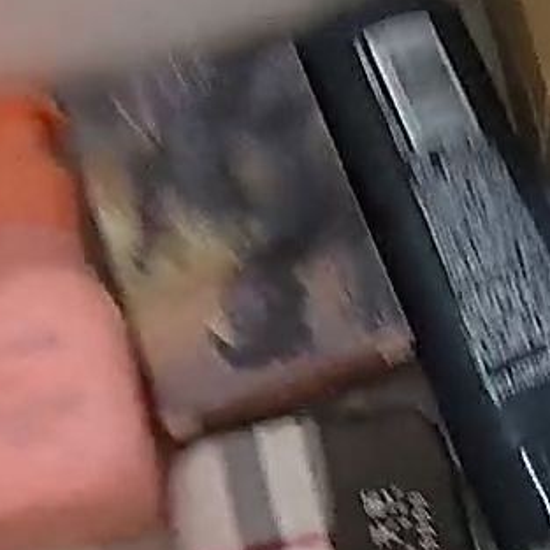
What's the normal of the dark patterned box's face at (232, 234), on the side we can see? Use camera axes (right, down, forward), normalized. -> [-0.08, -0.42, -0.90]
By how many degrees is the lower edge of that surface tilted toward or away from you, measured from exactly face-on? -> toward by 27°
